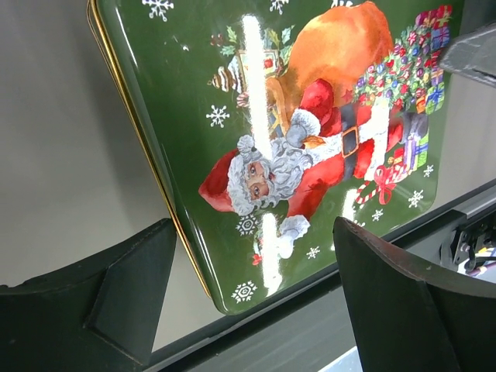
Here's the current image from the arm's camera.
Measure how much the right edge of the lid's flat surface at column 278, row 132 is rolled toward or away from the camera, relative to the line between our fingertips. Away from the camera by 26°.
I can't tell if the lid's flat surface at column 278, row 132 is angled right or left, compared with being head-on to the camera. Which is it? Right.
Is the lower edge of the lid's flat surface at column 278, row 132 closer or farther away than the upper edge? Farther away.
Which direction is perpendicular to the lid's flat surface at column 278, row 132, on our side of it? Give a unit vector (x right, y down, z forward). x=0.41, y=0.36, z=-0.83
